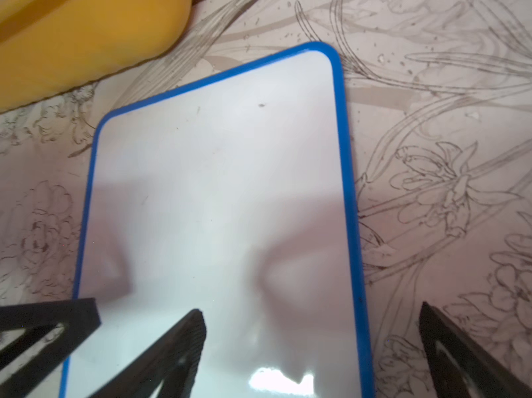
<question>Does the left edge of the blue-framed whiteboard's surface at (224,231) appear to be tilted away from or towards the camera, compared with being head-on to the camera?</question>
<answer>away</answer>
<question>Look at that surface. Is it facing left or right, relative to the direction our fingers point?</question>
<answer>left</answer>
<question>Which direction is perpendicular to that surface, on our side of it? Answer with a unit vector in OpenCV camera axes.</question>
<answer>[-0.50, -0.16, -0.85]</answer>
